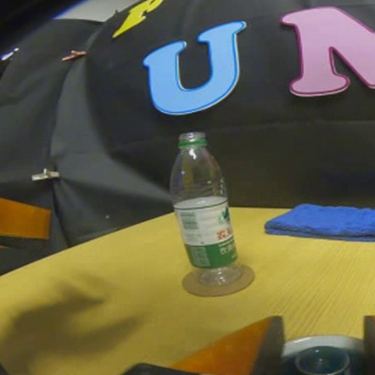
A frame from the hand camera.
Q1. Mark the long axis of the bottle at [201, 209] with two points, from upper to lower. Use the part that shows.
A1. [190, 132] and [220, 285]

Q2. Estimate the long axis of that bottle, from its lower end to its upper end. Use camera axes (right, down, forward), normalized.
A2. [-0.16, -0.99, -0.05]

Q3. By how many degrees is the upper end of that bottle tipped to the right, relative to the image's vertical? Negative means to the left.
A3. -11

